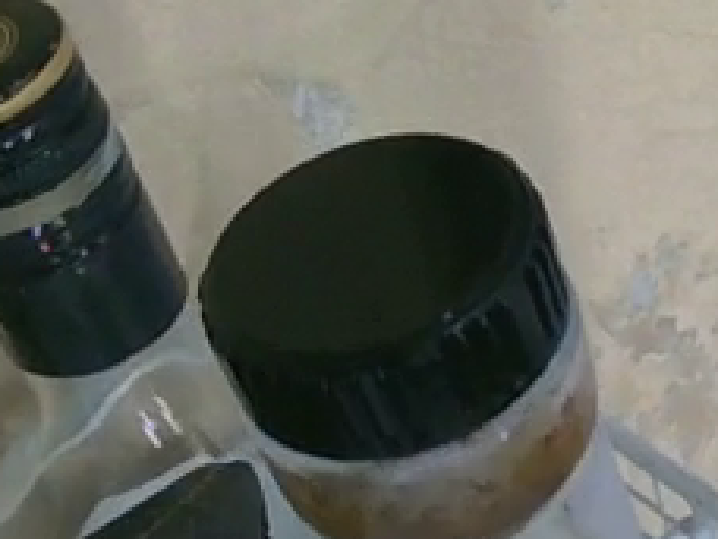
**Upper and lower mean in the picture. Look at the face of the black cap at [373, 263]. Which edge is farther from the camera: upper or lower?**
Upper.

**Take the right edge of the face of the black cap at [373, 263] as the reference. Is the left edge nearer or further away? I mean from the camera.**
Further away.

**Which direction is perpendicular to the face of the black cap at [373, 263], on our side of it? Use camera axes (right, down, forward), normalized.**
(-0.27, -0.71, -0.64)

